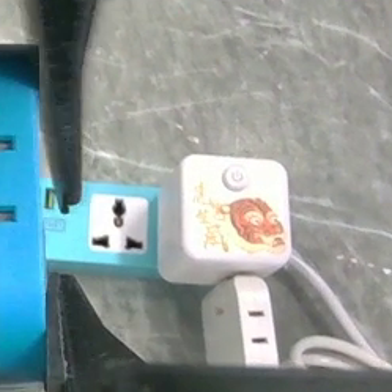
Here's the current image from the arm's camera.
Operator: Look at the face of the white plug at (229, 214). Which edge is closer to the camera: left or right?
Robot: left
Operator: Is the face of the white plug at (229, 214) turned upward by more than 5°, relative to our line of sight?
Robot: yes
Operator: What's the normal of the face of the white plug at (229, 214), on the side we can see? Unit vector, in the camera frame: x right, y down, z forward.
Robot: (0.24, -0.32, -0.92)
